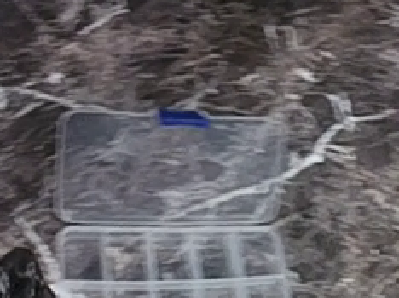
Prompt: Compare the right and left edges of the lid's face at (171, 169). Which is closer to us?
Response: left

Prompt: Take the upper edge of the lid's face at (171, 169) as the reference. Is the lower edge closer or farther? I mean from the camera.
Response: closer

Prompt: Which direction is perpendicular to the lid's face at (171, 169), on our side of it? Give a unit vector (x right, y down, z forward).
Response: x=0.24, y=-0.44, z=-0.86

